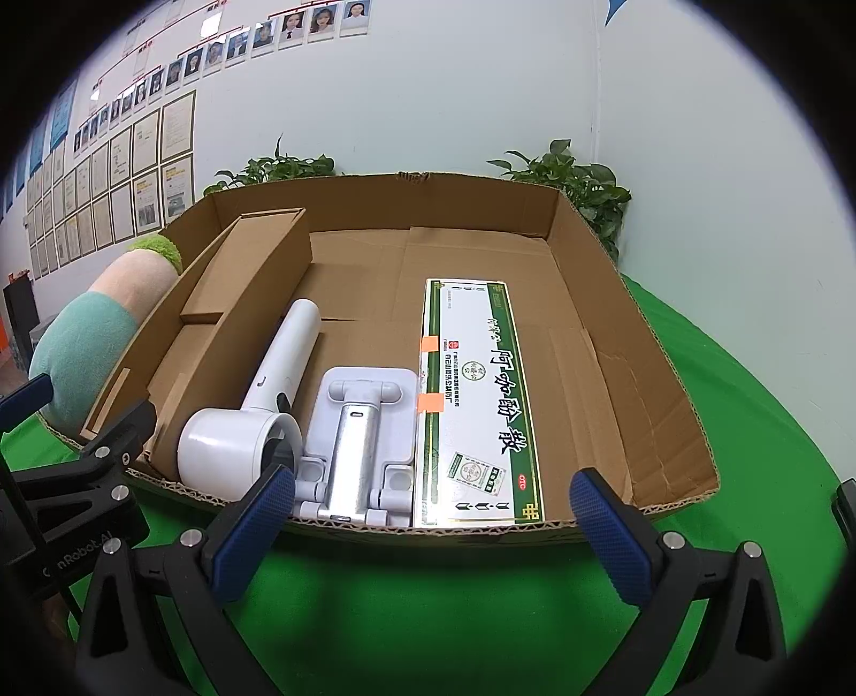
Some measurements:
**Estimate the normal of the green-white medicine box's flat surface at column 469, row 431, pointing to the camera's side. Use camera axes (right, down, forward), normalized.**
x=-0.03, y=-0.68, z=-0.73

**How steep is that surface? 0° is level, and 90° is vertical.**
19 degrees

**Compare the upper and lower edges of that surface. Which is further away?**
the upper edge

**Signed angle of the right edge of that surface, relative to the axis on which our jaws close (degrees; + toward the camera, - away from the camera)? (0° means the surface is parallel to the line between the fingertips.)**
1

